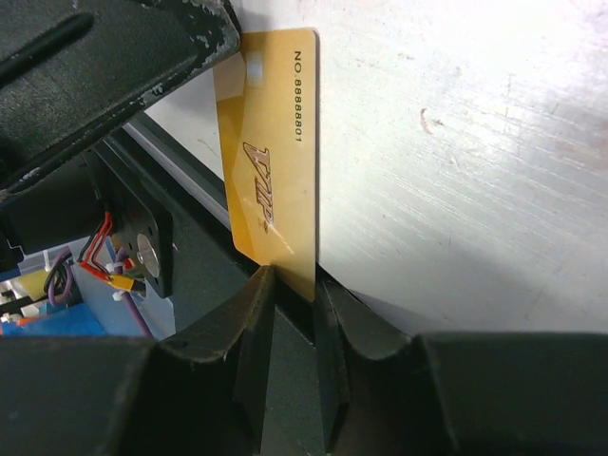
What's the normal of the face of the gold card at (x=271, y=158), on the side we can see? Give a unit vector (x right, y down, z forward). x=-0.73, y=0.33, z=-0.60
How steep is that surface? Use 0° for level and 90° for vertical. 2 degrees.
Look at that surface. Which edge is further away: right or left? Left.
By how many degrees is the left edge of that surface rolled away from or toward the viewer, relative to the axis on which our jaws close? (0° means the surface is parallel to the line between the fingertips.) Away by 47 degrees.
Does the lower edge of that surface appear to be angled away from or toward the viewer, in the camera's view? Away.
